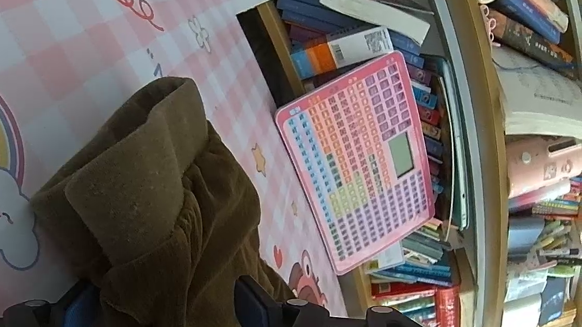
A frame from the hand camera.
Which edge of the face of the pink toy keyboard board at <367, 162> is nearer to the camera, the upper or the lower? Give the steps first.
Normal (right, down, forward): (0.36, 0.37, -0.86)
Result: Upper
